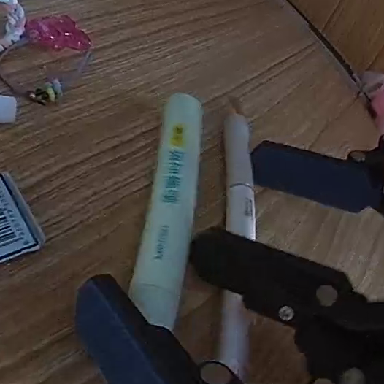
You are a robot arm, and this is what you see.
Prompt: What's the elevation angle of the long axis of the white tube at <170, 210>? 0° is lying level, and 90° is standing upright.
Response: 0°

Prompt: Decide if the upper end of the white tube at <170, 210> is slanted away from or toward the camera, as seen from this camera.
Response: Away from the camera

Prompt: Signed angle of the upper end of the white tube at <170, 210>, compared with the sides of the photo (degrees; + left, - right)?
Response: -9

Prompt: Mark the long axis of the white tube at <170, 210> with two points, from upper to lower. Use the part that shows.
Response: <182, 93> and <147, 324>

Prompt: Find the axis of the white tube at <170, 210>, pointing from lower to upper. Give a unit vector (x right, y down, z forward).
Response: (0.08, -0.77, 0.64)

